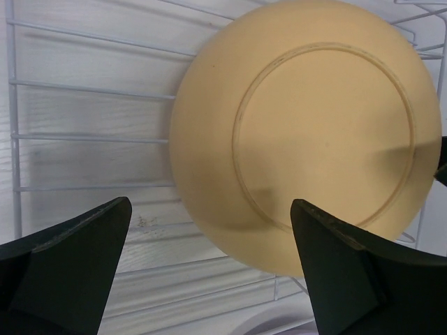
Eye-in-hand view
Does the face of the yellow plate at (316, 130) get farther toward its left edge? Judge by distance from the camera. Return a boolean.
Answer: false
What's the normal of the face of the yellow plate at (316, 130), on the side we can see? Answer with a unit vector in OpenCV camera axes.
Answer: (0.16, 0.11, -0.98)
